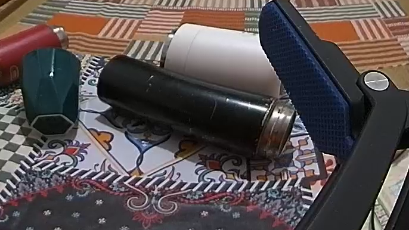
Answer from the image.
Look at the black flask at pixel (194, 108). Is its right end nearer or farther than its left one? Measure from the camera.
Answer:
nearer
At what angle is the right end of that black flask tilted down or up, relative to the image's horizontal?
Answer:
down by 18°
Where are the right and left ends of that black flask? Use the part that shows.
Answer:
(290, 135) and (100, 72)
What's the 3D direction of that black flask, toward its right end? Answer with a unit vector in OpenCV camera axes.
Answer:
x=0.88, y=0.33, z=-0.35
